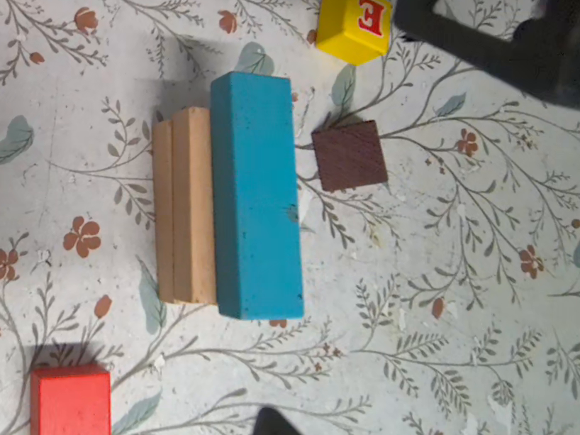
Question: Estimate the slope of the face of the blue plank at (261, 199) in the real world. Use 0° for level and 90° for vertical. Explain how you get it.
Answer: Normal (right, down, forward): x=0.66, y=-0.07, z=-0.75
Up: x=0.66, y=-0.06, z=-0.75
Result: 1°

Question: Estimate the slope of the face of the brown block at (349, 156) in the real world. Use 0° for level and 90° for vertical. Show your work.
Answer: Normal (right, down, forward): x=-0.06, y=0.09, z=-0.99
Up: x=0.66, y=-0.06, z=-0.75
Result: 46°

